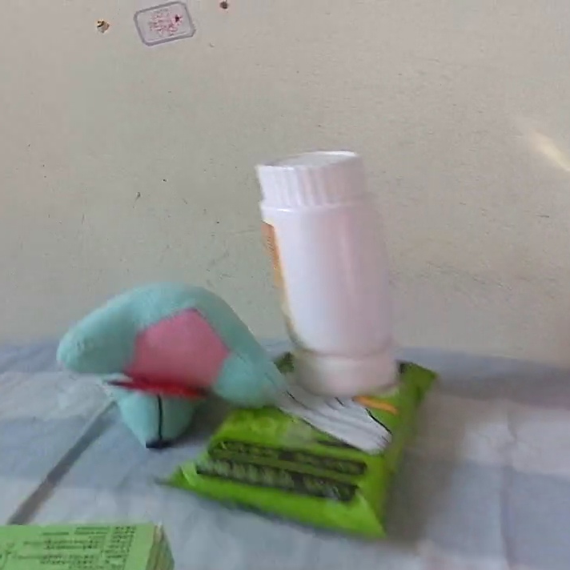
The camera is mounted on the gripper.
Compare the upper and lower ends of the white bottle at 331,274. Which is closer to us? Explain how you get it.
Ends: upper 298,155; lower 354,396
Axis, lower to upper (right, down, forward): (-0.22, -0.93, -0.29)
Result: upper

